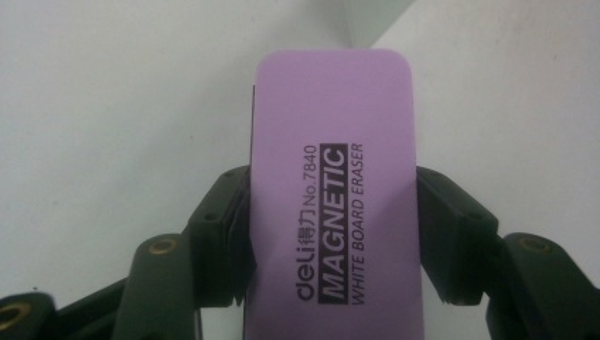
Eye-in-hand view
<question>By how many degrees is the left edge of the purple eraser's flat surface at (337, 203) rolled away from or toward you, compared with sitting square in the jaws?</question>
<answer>Away by 1°.</answer>
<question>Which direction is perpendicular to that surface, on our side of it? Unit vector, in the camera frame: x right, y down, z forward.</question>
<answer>x=-0.02, y=-0.14, z=-0.99</answer>
